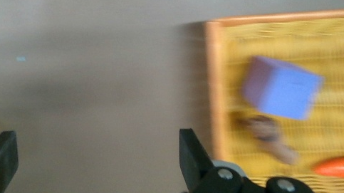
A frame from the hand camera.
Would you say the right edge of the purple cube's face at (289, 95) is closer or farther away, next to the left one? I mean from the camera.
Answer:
Farther away
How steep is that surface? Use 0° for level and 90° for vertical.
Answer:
5 degrees
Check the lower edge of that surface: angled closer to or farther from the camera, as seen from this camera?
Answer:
Farther
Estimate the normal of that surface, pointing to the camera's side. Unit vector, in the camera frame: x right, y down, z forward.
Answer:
x=0.18, y=0.34, z=-0.92
